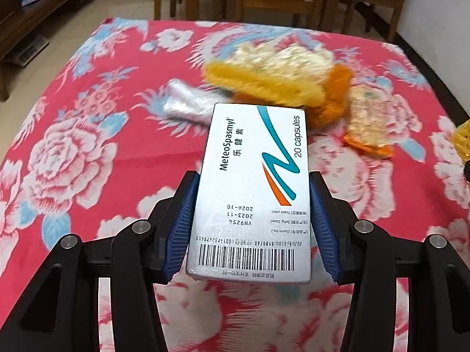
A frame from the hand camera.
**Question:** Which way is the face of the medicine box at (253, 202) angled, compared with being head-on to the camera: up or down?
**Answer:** up

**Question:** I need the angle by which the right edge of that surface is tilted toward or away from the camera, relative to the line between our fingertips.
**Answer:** 3° away from the camera

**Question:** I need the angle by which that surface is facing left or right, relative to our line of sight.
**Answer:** 3° right

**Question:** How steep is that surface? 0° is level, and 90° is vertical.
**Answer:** 8°

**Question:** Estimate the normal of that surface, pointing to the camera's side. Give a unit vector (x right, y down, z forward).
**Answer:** (-0.01, -0.41, -0.91)

